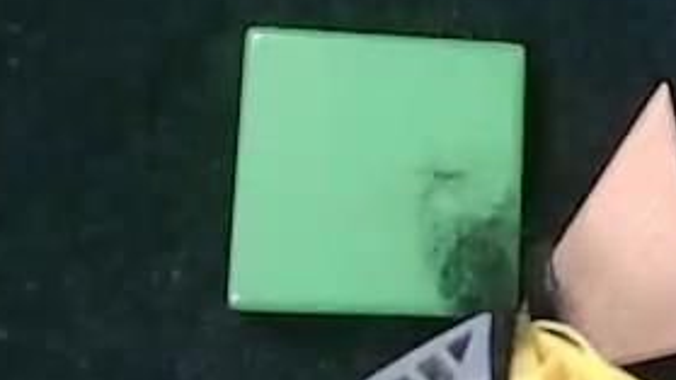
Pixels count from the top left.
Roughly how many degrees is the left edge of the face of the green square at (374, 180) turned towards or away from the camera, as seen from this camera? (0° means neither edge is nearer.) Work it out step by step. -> Normal (right, down, forward): (-0.08, -0.10, -0.99)
Result: away from the camera by 3 deg
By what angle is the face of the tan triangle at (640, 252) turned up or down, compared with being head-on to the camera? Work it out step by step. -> Normal (right, down, forward): (-0.14, -0.11, -0.98)
Result: up by 3 deg
